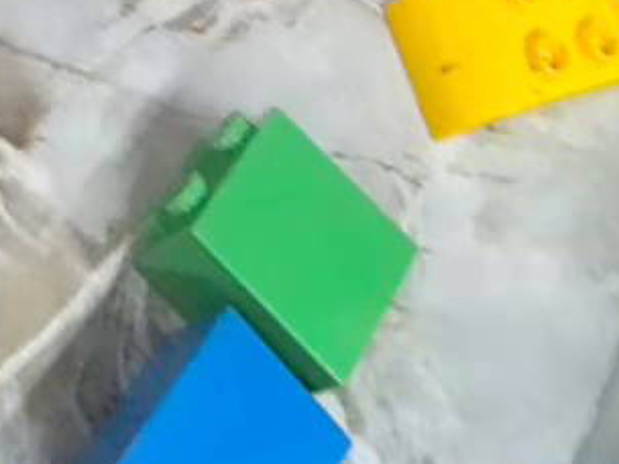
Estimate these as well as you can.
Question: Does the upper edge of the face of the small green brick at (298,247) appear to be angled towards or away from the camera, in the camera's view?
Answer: away

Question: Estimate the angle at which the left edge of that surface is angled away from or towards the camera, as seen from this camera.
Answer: 27° towards

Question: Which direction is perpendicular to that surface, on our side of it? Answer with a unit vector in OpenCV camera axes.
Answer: (0.45, -0.23, -0.86)

